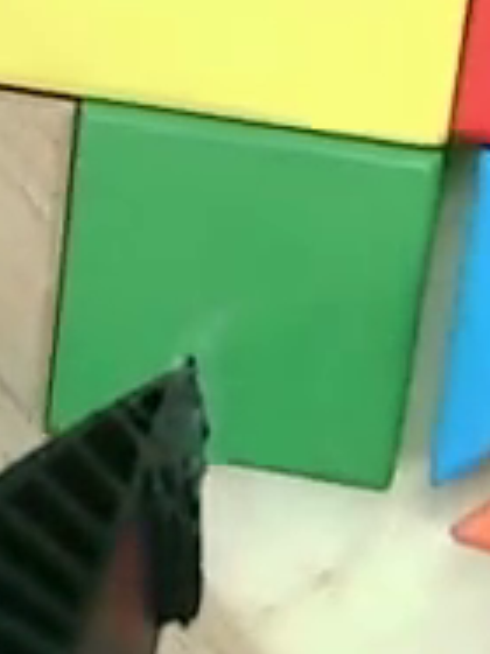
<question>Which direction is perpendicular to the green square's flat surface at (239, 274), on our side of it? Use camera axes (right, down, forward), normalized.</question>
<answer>(-0.17, 0.30, -0.94)</answer>
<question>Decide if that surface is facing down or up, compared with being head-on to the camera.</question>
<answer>Down.</answer>
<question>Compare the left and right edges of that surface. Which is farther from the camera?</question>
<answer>Left.</answer>
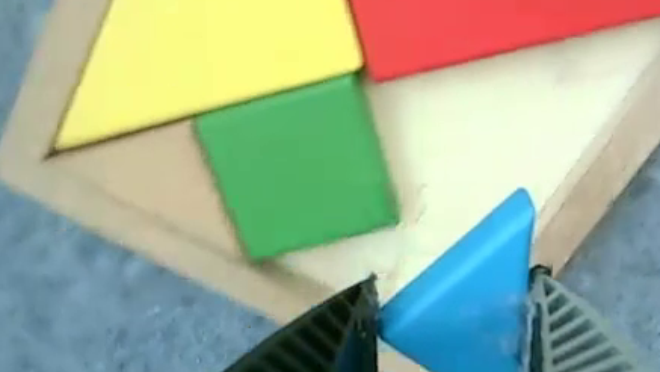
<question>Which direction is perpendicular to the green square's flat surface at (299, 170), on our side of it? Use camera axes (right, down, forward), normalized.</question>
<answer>(-0.14, 0.39, -0.91)</answer>
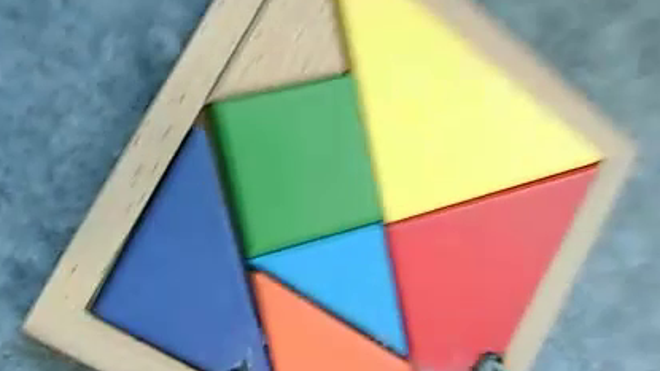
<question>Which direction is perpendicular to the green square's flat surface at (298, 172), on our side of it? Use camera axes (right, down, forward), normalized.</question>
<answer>(0.40, -0.06, -0.92)</answer>
